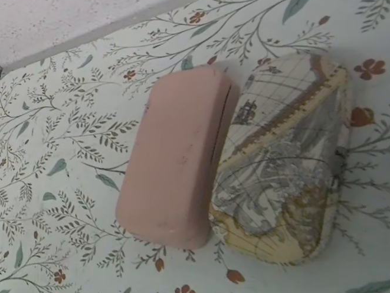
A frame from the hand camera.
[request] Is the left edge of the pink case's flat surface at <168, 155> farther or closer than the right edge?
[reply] farther
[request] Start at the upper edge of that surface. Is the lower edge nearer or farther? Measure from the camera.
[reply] nearer
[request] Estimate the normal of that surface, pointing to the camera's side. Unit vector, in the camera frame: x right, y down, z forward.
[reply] (-0.51, -0.49, -0.71)
